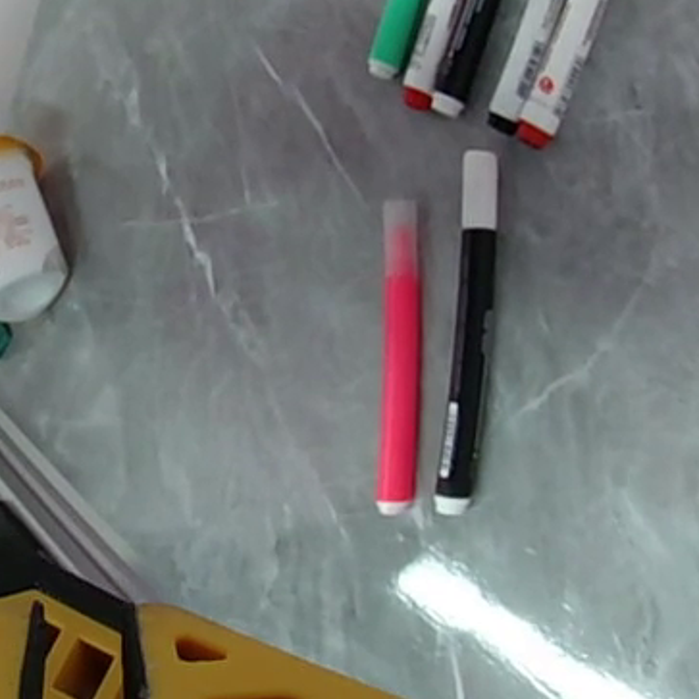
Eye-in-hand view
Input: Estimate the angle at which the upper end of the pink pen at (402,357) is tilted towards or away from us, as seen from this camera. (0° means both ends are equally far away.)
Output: away from us by 4°
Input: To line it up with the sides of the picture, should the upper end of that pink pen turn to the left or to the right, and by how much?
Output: turn it to the left by 1°
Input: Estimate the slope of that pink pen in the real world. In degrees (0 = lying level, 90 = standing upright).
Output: 1°
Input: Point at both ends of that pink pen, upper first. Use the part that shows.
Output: (400,200) and (396,513)
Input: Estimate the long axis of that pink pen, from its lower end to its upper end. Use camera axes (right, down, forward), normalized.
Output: x=0.00, y=-1.00, z=0.08
